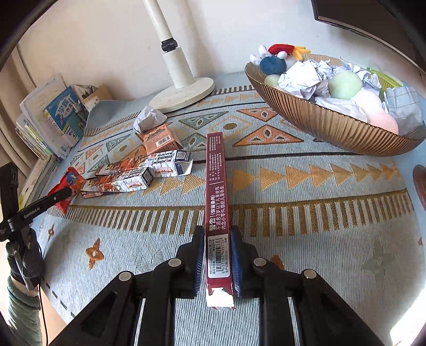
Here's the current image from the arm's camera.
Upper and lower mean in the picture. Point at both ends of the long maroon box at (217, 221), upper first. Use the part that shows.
(215, 132) and (219, 309)
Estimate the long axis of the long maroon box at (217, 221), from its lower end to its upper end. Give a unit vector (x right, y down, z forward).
[-0.01, -0.72, 0.69]
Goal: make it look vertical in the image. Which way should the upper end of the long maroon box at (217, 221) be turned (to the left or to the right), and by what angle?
turn it right by 2°
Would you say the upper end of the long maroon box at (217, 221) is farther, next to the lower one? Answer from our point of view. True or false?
true
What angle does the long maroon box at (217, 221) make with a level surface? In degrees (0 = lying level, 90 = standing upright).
3°
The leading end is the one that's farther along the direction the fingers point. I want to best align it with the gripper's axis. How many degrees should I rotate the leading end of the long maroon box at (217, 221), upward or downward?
turn it down by 36°
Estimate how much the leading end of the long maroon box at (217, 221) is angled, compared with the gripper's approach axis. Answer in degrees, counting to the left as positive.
1
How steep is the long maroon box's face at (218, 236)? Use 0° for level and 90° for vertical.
4°
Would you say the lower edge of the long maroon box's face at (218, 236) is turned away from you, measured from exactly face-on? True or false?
false
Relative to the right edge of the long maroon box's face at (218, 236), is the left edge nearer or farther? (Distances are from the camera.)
farther
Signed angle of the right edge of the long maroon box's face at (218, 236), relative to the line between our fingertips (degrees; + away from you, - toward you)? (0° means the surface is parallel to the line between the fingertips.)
-15
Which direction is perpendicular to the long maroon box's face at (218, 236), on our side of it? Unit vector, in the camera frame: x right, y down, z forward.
[-0.27, -0.68, -0.69]
